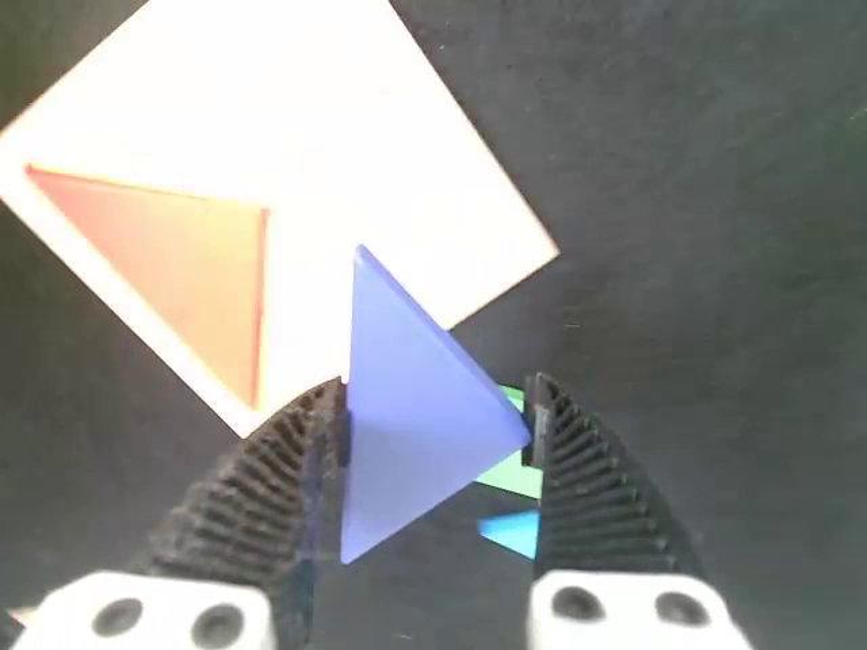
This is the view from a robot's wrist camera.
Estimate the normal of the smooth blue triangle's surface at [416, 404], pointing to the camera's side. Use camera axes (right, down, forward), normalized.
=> [-0.09, 0.31, -0.95]
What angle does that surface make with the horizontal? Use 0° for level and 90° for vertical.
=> 10 degrees
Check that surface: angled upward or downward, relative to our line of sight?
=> downward
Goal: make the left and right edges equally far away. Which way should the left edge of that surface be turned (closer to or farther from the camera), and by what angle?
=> turn it 7 degrees closer to the camera
